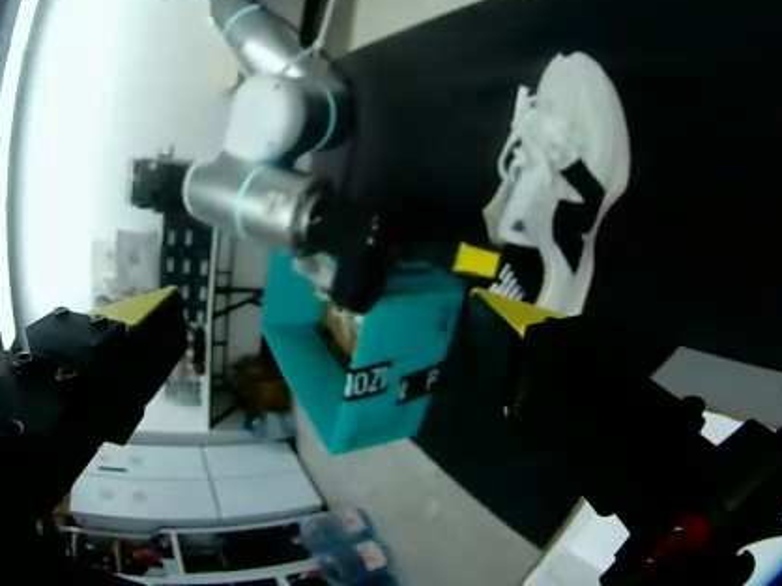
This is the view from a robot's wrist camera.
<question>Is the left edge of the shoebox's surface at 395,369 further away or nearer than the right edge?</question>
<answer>Nearer</answer>
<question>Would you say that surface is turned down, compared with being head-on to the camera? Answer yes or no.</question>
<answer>Yes</answer>
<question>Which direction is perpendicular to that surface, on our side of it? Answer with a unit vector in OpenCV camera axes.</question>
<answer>x=0.54, y=0.40, z=-0.74</answer>
